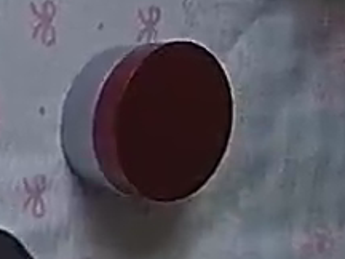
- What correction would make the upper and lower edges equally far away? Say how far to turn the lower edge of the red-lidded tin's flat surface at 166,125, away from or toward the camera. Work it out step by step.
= Normal (right, down, forward): [0.54, 0.07, -0.84]
Result: Turn it 5 deg toward the camera
